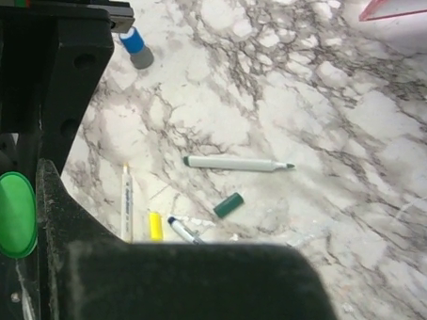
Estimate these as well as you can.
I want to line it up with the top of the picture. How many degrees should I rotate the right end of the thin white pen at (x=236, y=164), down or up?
Turn it up by 3°.
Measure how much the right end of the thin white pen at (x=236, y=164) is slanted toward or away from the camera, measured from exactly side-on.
Toward by 10°.
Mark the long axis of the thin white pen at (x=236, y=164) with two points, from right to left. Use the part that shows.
(x=293, y=167) and (x=183, y=161)
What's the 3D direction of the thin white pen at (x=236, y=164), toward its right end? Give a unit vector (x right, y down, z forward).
[0.98, 0.03, -0.21]
